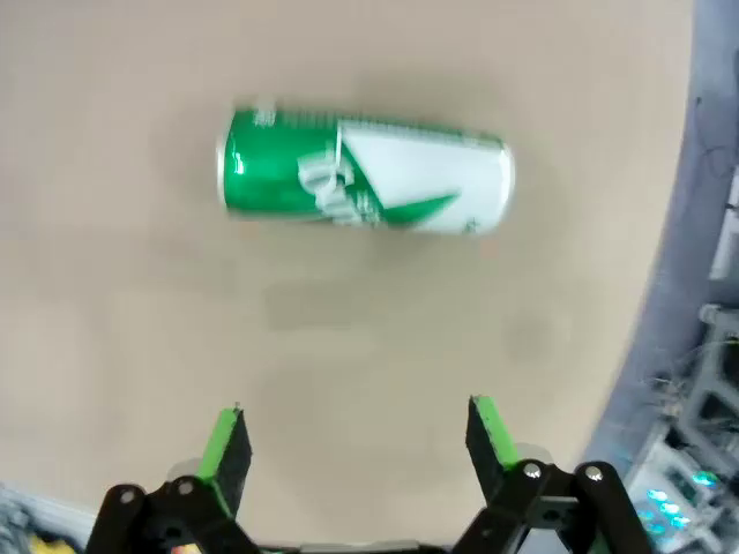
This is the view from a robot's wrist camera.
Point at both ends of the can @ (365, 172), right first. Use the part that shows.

(512, 191) and (216, 162)

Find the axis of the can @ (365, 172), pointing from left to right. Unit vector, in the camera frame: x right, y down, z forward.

[0.98, 0.06, 0.18]

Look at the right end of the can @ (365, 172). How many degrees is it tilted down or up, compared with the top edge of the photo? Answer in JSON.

{"direction": "down", "degrees": 6}

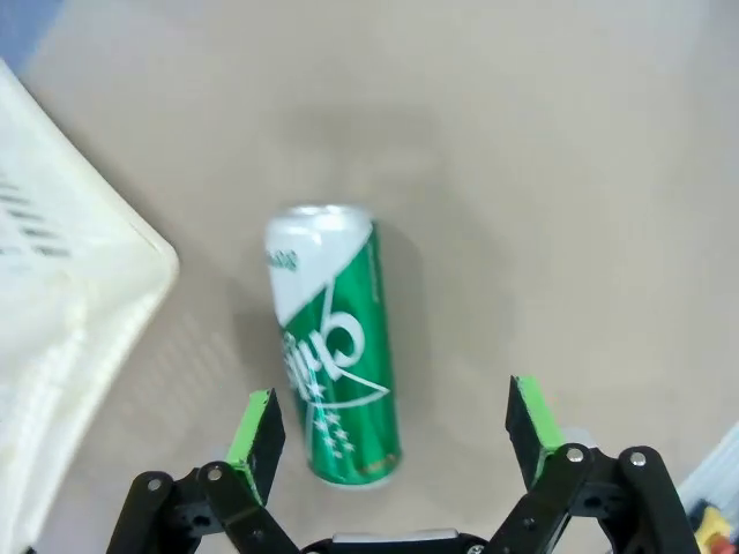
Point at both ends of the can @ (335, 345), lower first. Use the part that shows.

(357, 487) and (316, 203)

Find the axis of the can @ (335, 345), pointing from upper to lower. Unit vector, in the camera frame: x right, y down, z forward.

[0.11, 0.97, 0.20]

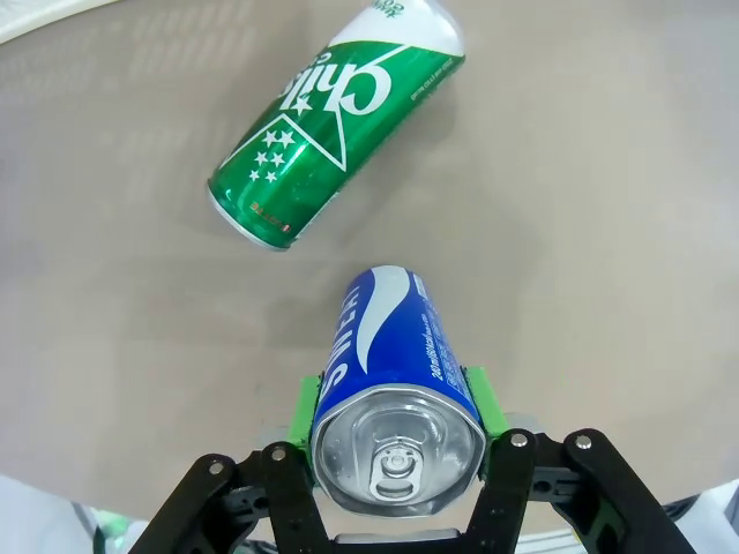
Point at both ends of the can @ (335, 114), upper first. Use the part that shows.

(440, 6) and (238, 230)

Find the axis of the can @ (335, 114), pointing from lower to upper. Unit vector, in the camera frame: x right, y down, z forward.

[0.66, -0.72, -0.20]

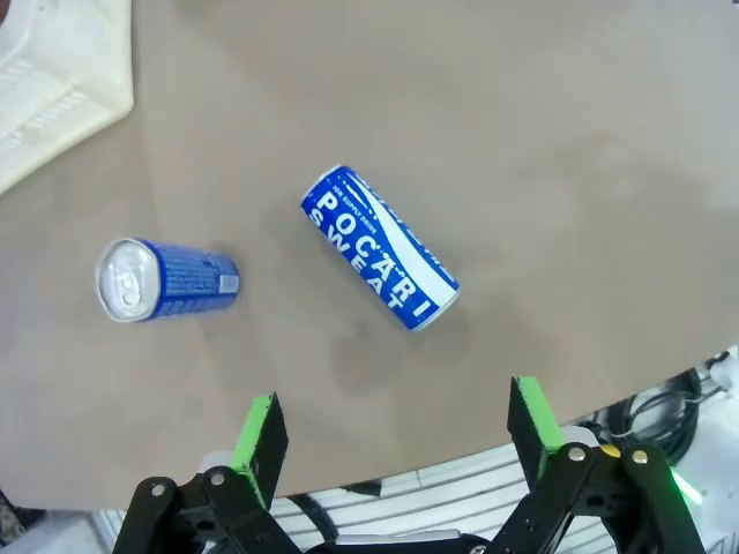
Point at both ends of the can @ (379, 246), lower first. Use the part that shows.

(439, 315) and (319, 177)

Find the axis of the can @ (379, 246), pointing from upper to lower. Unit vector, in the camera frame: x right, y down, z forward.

[0.65, 0.76, -0.04]

